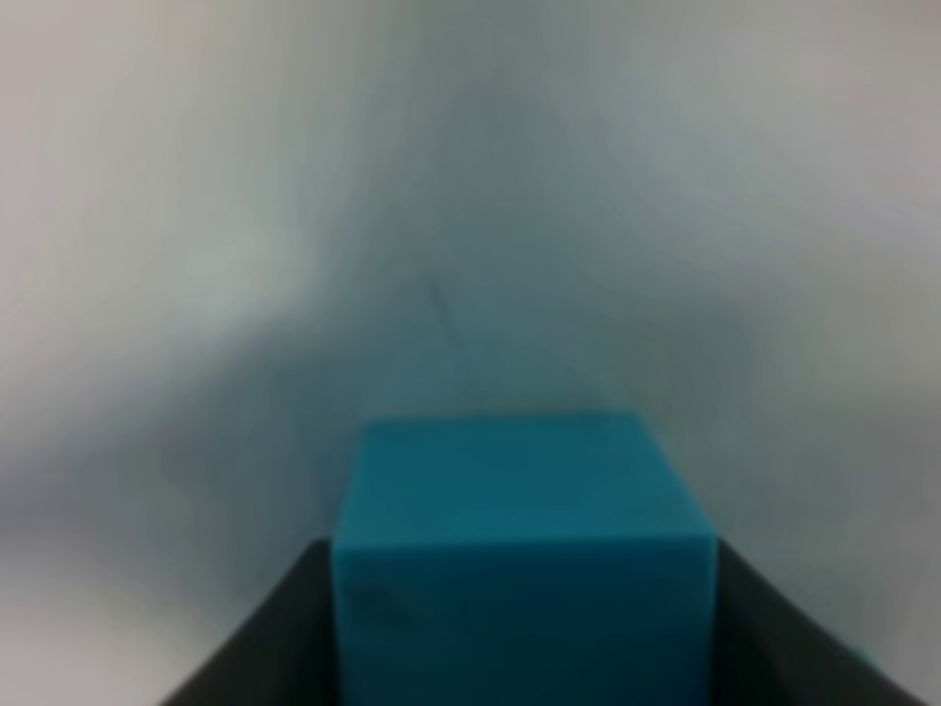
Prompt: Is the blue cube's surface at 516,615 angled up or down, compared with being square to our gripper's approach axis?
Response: Up.

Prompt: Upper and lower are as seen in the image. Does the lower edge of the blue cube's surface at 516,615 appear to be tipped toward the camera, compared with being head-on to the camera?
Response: No.

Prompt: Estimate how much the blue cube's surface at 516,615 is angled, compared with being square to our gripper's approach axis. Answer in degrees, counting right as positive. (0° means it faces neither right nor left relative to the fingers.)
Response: 2

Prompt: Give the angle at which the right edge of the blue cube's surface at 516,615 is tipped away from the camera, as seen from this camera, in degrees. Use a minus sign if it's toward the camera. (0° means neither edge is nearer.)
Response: 7

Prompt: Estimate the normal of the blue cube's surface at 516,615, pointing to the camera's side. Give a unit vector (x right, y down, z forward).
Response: [0.06, 0.20, -0.98]

